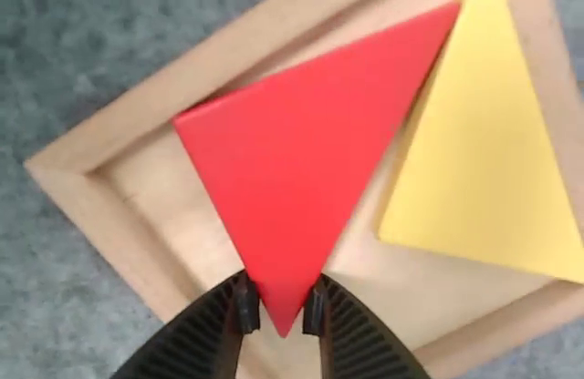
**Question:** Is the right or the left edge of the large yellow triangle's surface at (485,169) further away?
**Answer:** The right edge.

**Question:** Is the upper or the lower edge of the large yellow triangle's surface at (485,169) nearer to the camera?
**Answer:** The upper edge.

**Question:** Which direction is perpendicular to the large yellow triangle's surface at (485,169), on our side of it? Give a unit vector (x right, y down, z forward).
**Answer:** x=0.08, y=0.30, z=-0.95

